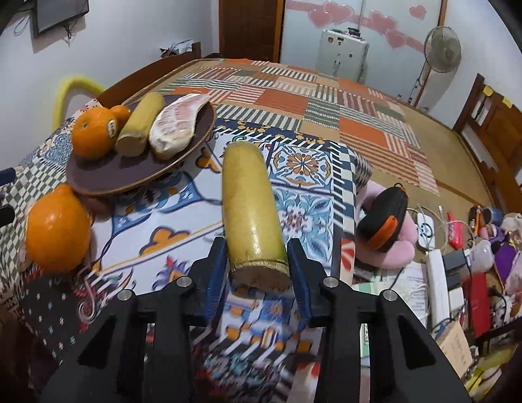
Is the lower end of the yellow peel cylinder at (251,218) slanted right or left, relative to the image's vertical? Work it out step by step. Ends: lower (262,294); upper (240,141)
Result: Right.
